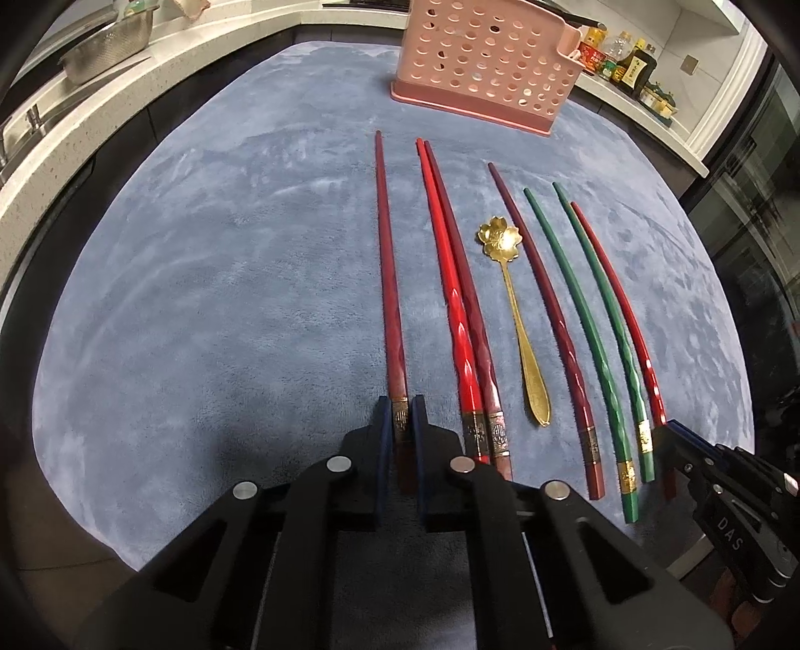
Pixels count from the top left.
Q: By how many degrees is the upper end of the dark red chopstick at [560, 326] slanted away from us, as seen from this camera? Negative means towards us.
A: 25
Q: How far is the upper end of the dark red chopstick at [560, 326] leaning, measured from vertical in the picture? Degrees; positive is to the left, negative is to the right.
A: 18
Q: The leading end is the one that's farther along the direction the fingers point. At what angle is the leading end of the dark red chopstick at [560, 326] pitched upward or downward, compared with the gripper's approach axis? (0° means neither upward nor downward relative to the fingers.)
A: upward by 49°
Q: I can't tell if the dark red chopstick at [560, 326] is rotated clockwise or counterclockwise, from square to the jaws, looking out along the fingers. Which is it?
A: counterclockwise
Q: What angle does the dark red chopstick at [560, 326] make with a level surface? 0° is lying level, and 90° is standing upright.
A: 1°
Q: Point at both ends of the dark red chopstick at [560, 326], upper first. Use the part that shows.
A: [489, 163] and [597, 499]
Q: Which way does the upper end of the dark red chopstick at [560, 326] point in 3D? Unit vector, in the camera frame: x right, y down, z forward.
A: [-0.12, -0.90, 0.42]
